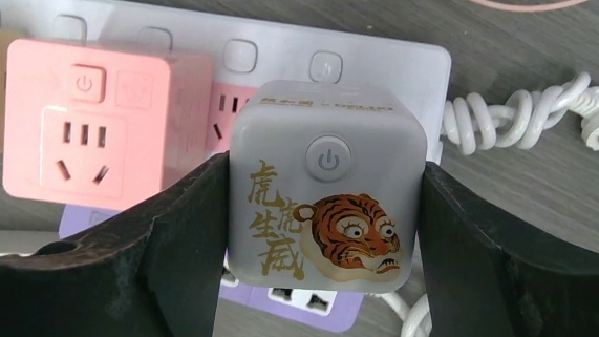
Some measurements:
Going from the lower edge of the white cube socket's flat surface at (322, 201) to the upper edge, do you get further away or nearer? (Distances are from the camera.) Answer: nearer
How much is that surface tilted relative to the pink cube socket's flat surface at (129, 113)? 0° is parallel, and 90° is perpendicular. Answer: 2°
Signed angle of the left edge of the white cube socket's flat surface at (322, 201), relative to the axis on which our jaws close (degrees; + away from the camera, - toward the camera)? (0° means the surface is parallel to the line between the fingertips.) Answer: 1
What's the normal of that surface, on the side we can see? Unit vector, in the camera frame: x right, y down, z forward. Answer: [-0.08, 0.25, -0.96]
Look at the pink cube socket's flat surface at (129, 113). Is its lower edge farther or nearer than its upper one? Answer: farther
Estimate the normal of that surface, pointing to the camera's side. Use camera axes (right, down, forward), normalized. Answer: [-0.06, 0.25, -0.97]
